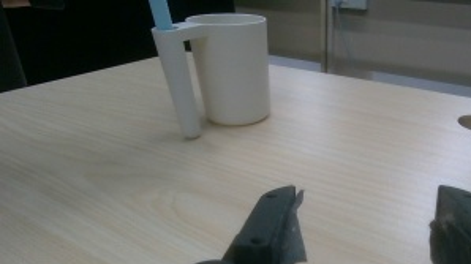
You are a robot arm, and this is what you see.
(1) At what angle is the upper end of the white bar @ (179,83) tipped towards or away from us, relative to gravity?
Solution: 3 deg towards
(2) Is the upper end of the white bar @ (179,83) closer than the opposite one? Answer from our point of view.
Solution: Yes
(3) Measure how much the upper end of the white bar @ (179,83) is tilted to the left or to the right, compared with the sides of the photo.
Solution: 15 deg left
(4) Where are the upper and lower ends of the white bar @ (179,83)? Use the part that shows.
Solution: (163,22) and (194,137)
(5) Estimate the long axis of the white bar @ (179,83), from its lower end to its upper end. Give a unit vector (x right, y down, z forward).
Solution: x=-0.14, y=-0.87, z=-0.46
